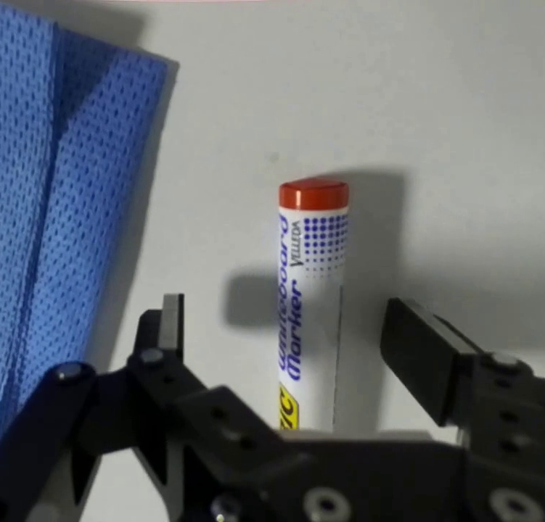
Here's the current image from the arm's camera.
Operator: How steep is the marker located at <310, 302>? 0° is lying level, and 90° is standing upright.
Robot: 0 degrees
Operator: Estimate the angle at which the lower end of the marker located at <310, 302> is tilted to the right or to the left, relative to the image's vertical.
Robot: 4 degrees left
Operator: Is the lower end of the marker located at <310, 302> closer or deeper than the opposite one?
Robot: deeper
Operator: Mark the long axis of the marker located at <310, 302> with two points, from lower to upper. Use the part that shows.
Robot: <302, 431> and <318, 177>
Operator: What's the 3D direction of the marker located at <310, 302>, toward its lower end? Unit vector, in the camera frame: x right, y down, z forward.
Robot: (-0.04, 0.96, 0.29)
